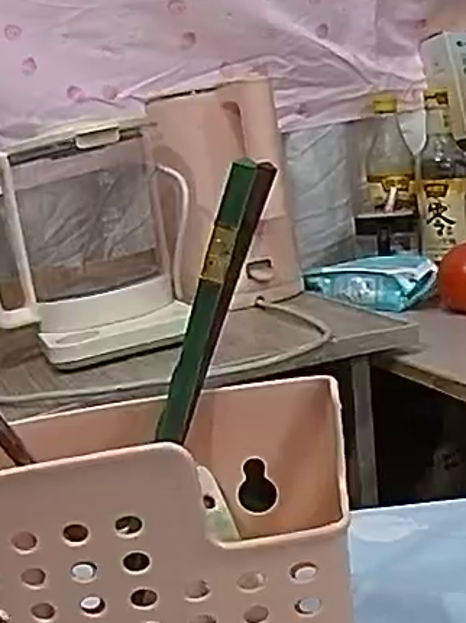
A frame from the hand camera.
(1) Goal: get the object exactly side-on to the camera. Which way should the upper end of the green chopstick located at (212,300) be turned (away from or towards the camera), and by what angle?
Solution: turn it 19° away from the camera
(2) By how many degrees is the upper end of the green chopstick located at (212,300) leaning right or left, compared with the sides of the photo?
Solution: 17° right
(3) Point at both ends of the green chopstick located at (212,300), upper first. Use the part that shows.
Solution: (258,159) and (170,444)
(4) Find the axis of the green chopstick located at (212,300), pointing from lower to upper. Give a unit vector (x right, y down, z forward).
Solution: [0.27, -0.91, -0.32]
